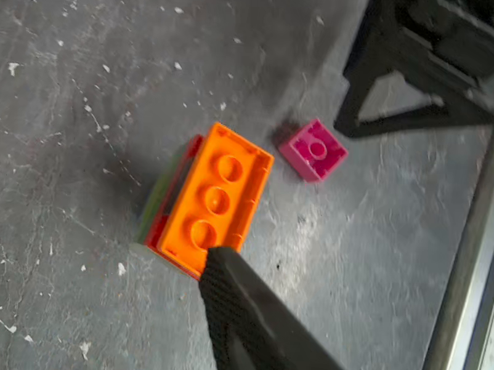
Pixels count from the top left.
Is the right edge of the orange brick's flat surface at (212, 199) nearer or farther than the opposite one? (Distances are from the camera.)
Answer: Farther
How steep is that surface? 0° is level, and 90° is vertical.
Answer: 1 deg
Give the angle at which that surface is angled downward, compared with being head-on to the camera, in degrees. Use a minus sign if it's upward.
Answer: -4
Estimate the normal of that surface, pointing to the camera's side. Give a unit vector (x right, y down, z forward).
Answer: x=0.39, y=-0.10, z=-0.91
